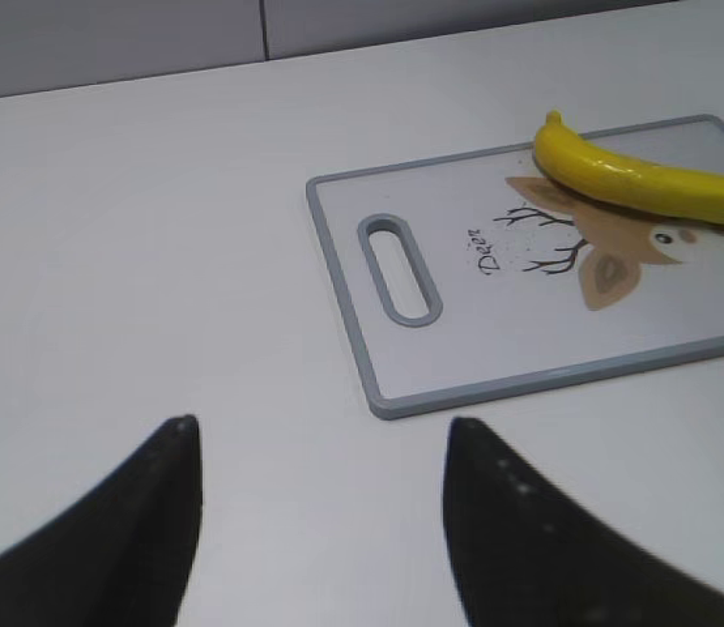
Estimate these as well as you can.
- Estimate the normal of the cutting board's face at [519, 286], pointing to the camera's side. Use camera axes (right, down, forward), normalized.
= x=0.02, y=-0.63, z=-0.78
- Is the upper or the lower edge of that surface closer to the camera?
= lower
